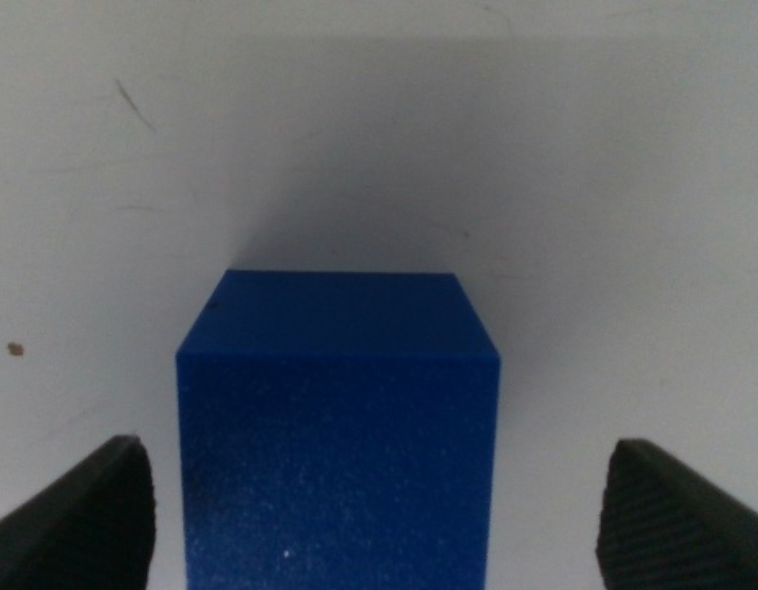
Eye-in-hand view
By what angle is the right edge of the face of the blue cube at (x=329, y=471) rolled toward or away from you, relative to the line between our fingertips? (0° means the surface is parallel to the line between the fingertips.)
0 degrees
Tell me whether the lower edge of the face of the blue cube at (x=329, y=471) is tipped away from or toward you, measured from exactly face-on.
Away
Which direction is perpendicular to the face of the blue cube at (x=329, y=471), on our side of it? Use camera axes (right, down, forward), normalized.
(0.05, 0.28, -0.96)
